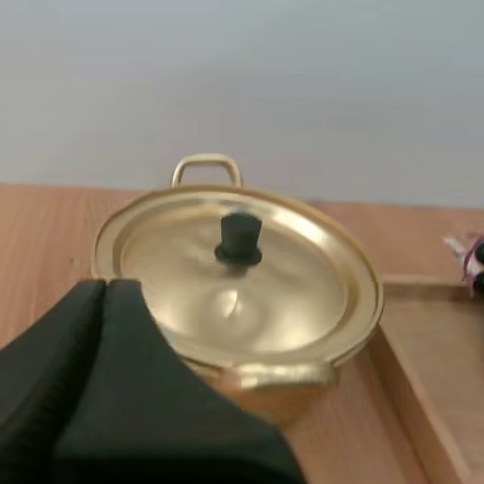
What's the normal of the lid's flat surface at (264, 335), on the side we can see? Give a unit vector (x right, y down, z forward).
[0.17, -0.81, -0.57]
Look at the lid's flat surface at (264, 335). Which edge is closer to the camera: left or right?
the left edge
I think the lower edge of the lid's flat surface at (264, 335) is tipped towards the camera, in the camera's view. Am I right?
yes
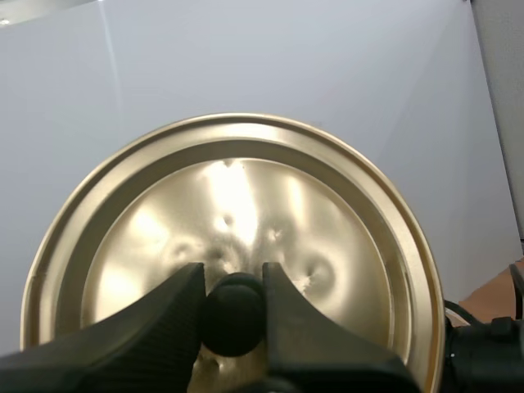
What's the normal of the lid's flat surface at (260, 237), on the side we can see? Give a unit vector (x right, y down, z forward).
[0.00, -0.16, -0.99]
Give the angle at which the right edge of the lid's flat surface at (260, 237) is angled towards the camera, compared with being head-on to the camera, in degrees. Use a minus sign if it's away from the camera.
0
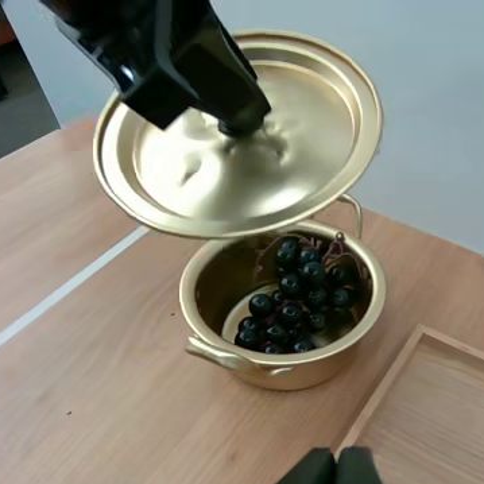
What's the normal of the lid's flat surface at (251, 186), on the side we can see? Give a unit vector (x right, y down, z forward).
[-0.23, -0.59, -0.77]
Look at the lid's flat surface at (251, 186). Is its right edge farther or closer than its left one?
closer
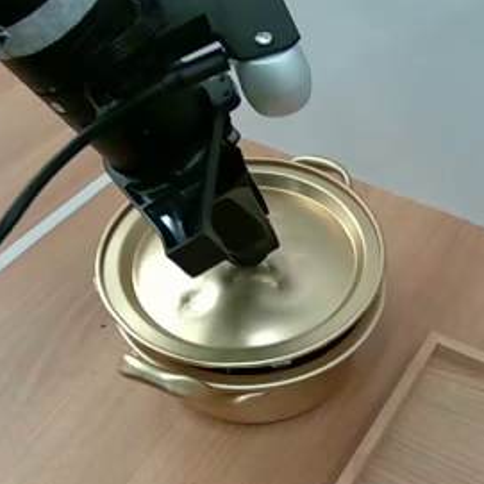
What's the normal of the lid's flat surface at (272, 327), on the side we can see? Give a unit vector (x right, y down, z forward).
[-0.06, -0.72, -0.69]
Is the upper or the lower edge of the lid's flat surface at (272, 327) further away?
the upper edge
